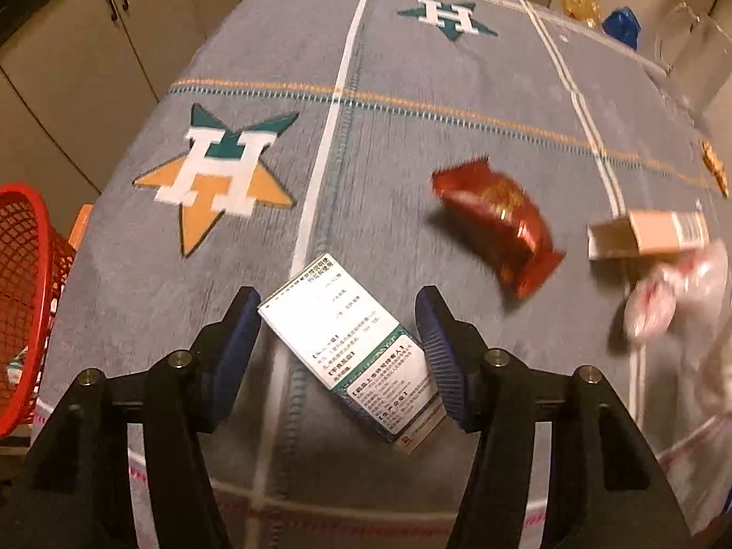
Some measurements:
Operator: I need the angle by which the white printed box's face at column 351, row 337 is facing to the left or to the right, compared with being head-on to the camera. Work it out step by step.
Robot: Normal (right, down, forward): (0.13, -0.30, -0.95)
Result: To the right by 5 degrees.
